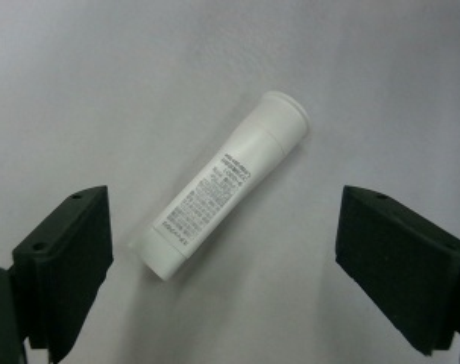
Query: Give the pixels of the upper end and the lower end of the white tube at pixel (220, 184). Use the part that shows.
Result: (296, 102) and (146, 265)
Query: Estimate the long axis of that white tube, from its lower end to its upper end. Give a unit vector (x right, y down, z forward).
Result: (0.66, -0.72, 0.21)
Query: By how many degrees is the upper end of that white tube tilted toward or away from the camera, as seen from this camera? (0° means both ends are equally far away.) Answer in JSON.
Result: {"direction": "away", "degrees": 12}
